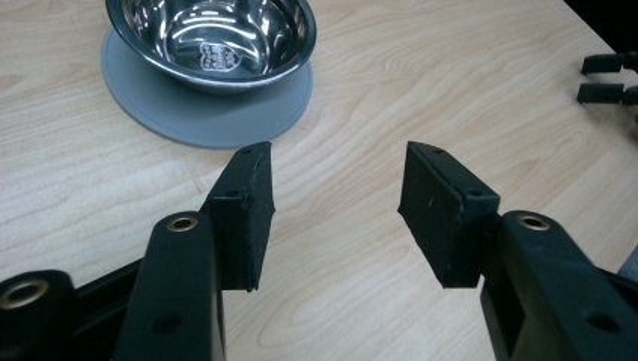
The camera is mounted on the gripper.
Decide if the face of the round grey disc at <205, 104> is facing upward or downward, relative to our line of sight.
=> Upward.
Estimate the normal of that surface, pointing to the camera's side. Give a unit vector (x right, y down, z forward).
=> x=0.30, y=-0.42, z=-0.86
